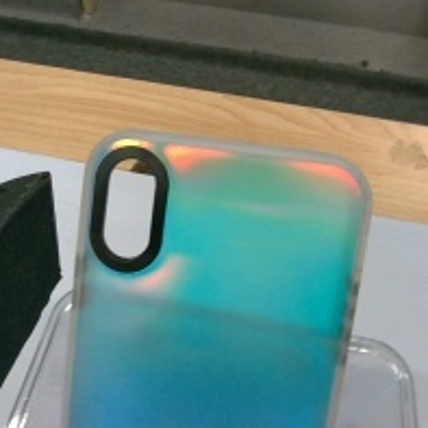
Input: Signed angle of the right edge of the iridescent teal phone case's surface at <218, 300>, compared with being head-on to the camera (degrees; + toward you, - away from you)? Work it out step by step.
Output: Normal (right, down, forward): (-0.04, 0.15, -0.99)
Result: 2
